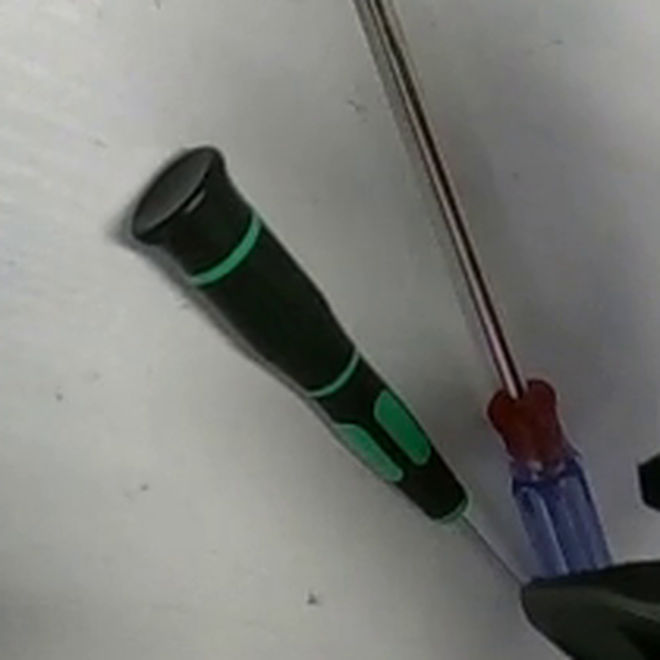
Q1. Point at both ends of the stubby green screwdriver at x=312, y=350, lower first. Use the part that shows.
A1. x=460, y=514 and x=156, y=177

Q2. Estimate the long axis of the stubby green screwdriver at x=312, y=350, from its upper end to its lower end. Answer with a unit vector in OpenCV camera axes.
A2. x=0.55, y=0.61, z=0.57

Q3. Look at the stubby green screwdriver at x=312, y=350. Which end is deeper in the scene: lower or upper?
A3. the lower end

